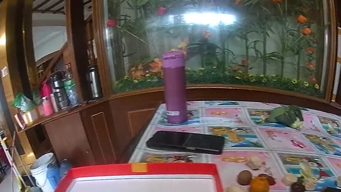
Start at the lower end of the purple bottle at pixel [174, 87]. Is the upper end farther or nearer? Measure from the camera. nearer
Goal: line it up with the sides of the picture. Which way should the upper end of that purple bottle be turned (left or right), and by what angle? turn it right by 4°
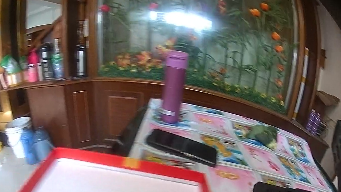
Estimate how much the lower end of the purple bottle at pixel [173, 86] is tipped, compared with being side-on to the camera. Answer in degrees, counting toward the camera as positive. -10
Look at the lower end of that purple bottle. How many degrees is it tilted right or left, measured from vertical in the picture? left by 7°
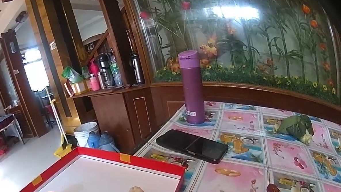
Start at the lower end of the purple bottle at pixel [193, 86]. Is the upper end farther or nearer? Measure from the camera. nearer
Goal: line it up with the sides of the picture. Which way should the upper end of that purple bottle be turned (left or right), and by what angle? turn it right by 6°
